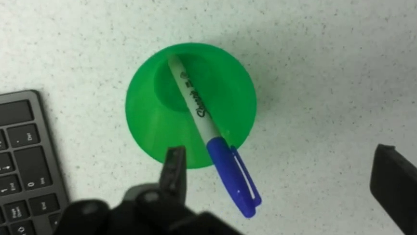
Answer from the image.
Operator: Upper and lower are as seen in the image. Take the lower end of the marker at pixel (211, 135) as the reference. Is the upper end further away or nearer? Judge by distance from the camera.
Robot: Further away
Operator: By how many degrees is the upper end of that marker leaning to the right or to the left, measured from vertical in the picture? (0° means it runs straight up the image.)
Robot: 28 degrees left
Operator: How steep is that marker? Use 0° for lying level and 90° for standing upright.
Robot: 56 degrees
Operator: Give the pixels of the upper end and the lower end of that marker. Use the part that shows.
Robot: (170, 56) and (254, 215)
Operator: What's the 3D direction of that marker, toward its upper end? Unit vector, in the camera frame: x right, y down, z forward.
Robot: [-0.38, -0.70, 0.61]
